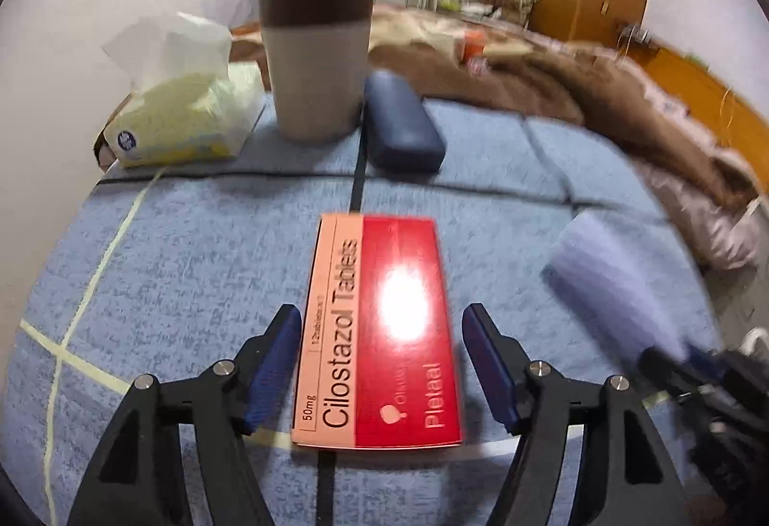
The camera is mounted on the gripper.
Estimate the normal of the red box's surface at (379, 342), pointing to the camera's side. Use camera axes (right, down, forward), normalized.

x=0.04, y=-0.58, z=-0.81

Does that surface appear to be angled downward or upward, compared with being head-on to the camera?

Up.

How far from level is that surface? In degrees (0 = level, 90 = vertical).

2°.

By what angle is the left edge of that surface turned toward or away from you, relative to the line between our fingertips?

1° toward.

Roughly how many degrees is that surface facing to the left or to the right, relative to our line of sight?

1° right.

